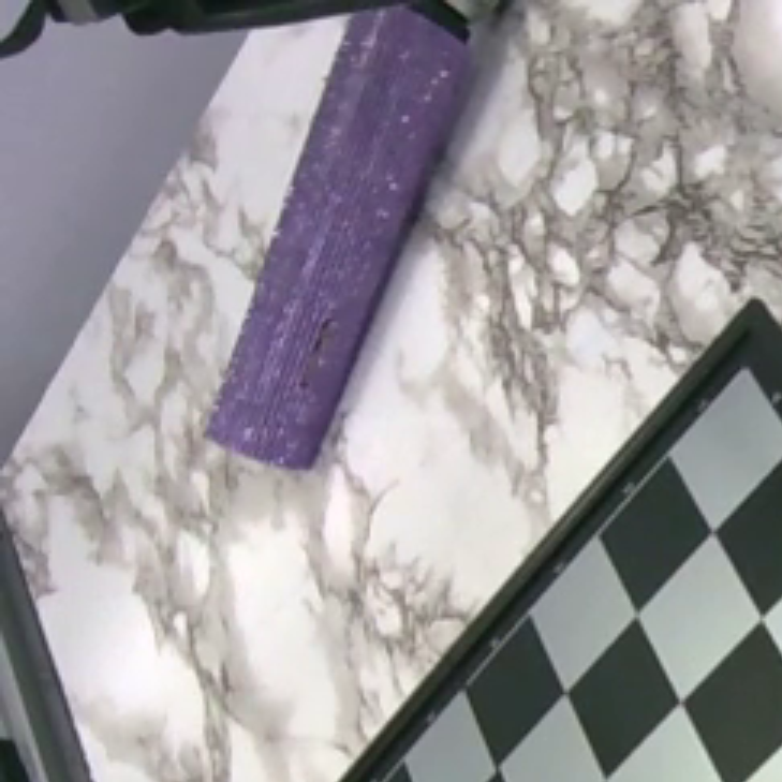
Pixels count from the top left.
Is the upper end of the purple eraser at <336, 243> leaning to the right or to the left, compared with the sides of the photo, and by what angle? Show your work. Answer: Ends: upper <420, 14>; lower <257, 460>
Result: Right by 20°
